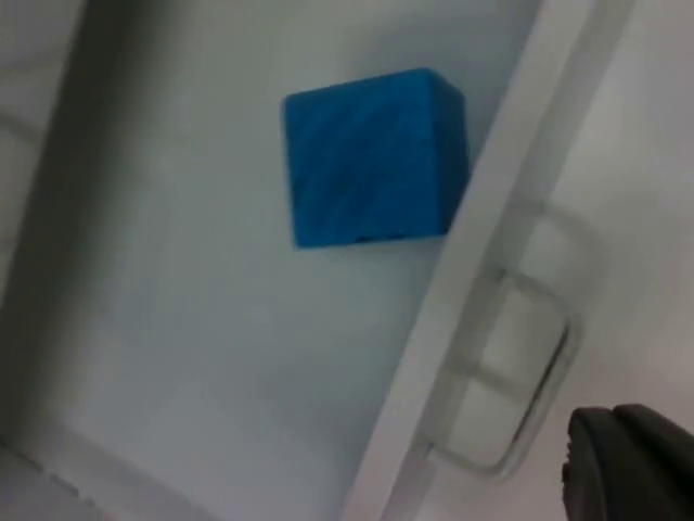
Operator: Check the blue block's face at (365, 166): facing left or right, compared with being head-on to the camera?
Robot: Left
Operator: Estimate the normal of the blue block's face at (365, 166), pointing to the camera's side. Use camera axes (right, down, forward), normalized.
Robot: [-0.41, 0.05, -0.91]
